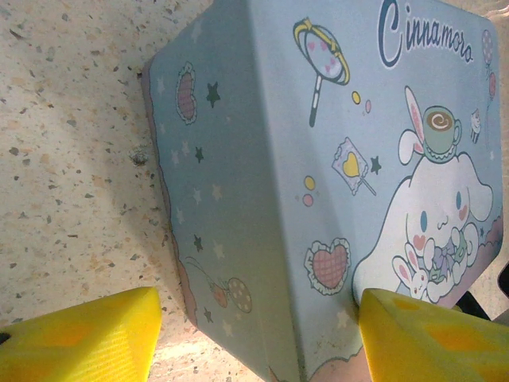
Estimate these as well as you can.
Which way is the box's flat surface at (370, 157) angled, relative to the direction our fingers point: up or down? Up
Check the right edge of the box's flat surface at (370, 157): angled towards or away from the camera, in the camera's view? Away from the camera
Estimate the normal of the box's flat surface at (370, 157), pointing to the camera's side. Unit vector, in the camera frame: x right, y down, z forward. (0.59, 0.03, -0.80)
